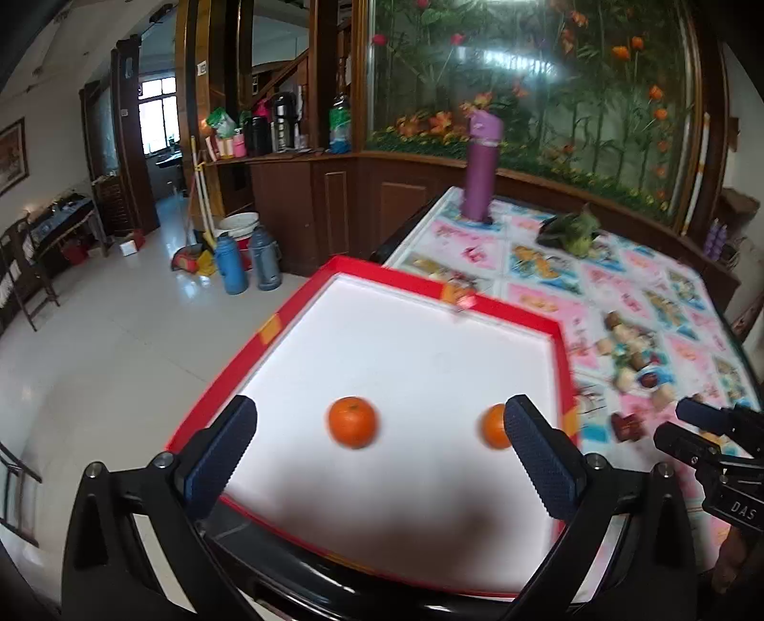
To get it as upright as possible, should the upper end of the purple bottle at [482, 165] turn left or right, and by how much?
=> Turn it right by 3°
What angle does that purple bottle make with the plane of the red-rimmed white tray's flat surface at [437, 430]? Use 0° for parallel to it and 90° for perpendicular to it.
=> 86°
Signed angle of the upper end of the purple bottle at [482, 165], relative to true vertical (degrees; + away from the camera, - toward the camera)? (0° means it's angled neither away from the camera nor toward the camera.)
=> -2
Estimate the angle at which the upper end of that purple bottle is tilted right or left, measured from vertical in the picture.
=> Right by 7°
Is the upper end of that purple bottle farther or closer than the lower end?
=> Closer
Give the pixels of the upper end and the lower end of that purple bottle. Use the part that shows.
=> [488, 111] and [474, 220]
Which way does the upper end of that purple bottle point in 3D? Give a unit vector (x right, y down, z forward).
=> (0.01, -0.77, -0.63)
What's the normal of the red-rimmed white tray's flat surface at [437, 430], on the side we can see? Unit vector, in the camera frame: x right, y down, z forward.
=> (0.08, -0.77, -0.63)
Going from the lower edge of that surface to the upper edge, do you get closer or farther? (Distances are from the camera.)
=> Farther
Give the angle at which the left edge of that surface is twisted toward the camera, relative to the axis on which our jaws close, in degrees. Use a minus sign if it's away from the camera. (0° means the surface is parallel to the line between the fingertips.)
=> 3
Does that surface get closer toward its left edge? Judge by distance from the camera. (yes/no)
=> Yes
